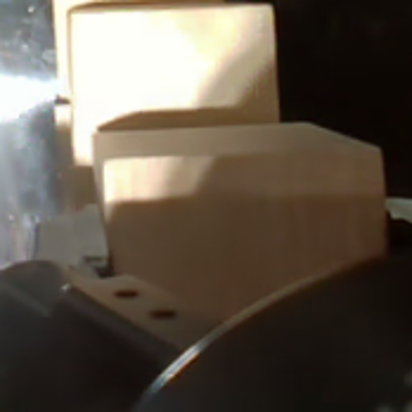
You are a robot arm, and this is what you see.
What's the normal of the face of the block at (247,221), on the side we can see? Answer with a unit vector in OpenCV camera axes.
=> x=0.09, y=0.11, z=-0.99
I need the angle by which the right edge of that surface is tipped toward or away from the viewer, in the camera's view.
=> 7 deg away from the viewer
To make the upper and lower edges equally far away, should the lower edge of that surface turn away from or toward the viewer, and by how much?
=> Turn it 7 deg toward the viewer
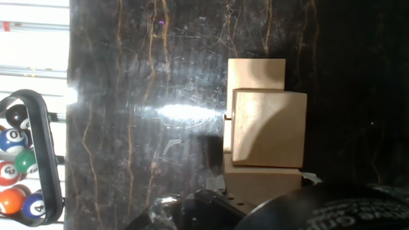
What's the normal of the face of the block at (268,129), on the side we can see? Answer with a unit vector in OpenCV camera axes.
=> x=-0.06, y=0.09, z=-0.99
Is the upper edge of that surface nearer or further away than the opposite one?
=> Nearer
